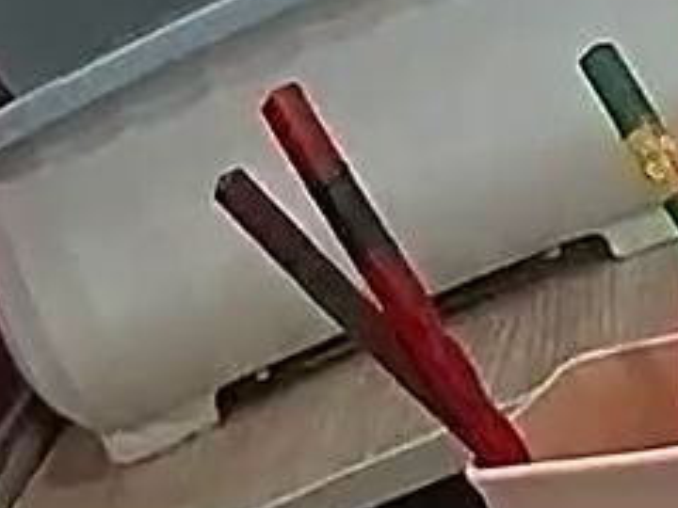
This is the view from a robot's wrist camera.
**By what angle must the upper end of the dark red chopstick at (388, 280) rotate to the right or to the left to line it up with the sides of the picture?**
Turn it to the right by 31 deg.

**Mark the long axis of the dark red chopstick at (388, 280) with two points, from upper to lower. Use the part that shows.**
(277, 87) and (509, 470)

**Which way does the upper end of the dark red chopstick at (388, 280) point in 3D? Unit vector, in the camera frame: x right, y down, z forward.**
(-0.56, -0.83, 0.02)

